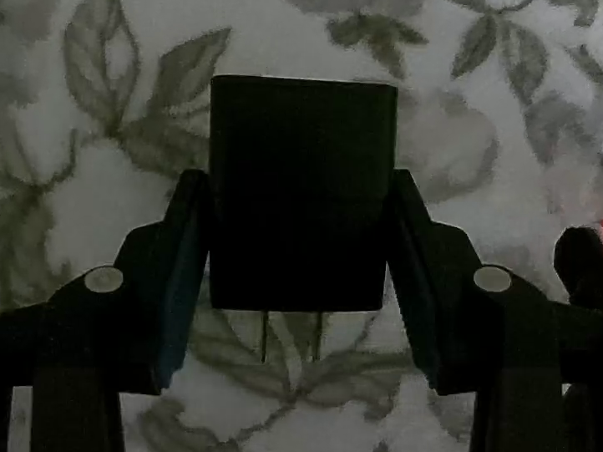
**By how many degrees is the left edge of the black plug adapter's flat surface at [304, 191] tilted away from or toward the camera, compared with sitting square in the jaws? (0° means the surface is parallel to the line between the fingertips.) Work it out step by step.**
Normal (right, down, forward): (0.06, 0.28, -0.96)
Line between the fingertips: (1.00, 0.00, 0.03)
Result: toward by 1°

